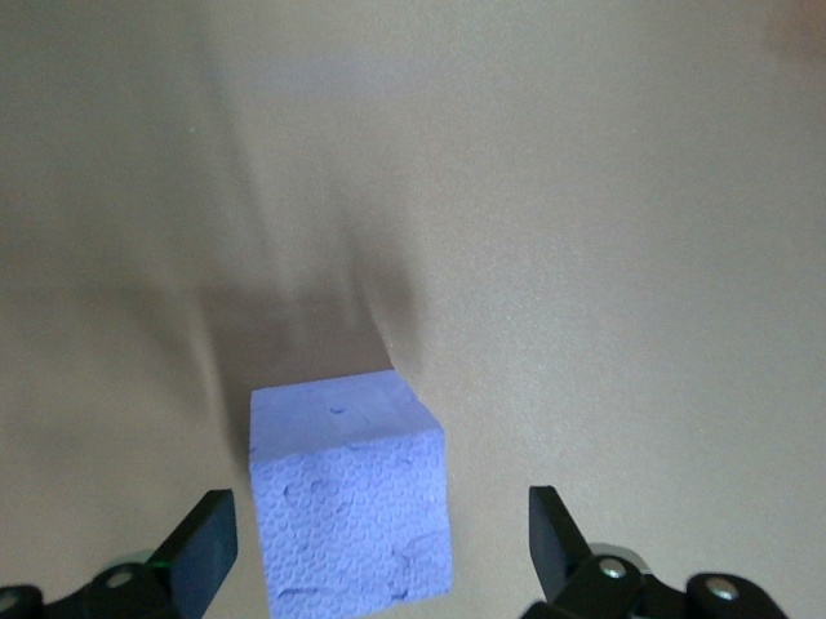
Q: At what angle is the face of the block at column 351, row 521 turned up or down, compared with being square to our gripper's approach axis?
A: 6 degrees down
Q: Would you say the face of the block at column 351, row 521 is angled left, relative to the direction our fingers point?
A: No
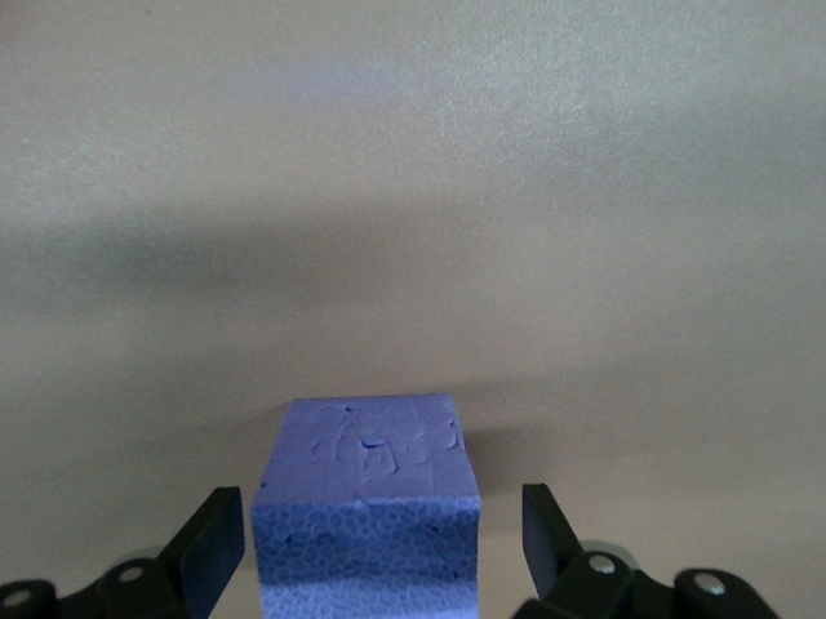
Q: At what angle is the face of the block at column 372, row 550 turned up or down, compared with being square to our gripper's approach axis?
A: 6 degrees down
